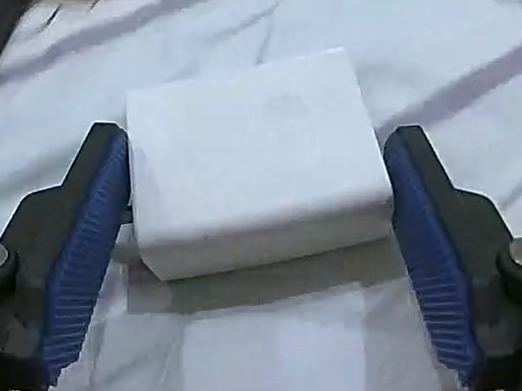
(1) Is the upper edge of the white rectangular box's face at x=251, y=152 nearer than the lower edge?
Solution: No.
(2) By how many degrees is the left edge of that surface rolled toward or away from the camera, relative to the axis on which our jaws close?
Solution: 6° away from the camera.
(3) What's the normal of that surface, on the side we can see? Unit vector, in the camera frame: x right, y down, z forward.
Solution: x=-0.09, y=-0.43, z=-0.90
